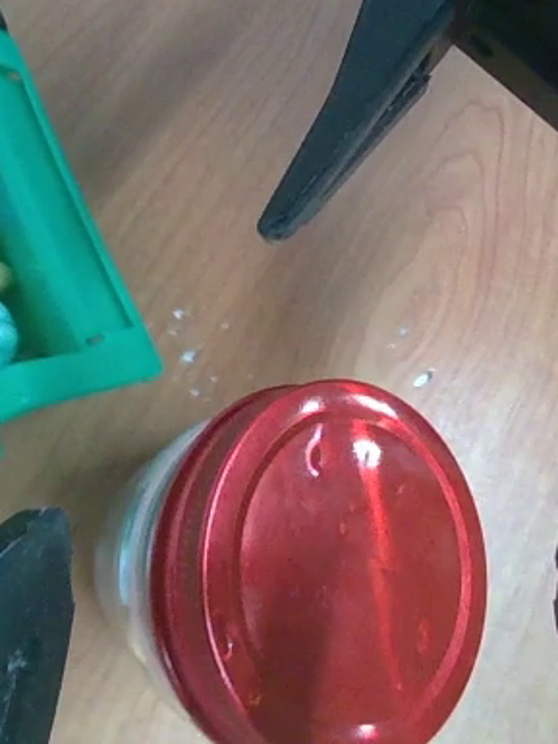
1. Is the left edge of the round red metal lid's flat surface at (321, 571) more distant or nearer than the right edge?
nearer
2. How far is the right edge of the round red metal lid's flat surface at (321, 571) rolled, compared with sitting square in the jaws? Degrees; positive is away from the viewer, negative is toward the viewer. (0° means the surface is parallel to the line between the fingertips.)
32
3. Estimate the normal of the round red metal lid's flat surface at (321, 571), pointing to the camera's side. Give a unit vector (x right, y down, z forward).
(0.49, -0.21, -0.85)
